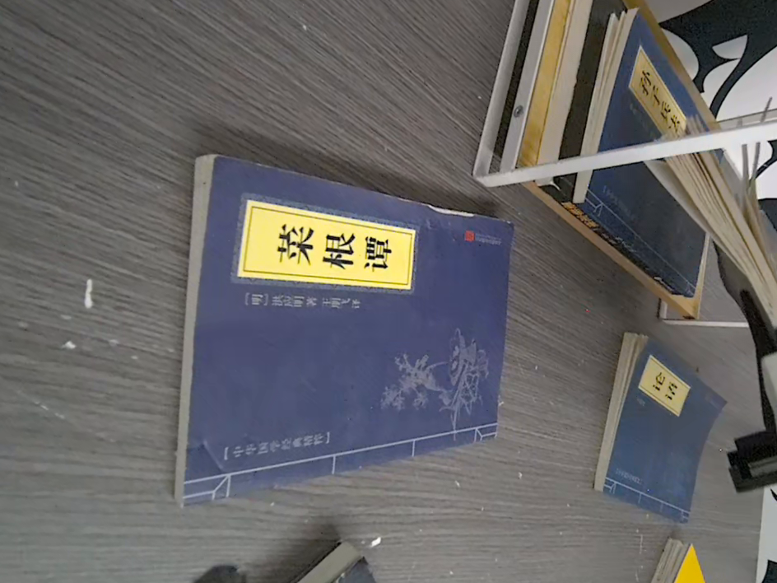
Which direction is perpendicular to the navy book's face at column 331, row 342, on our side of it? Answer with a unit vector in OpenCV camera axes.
x=0.60, y=0.07, z=-0.80
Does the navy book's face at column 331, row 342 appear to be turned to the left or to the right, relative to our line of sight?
Right.
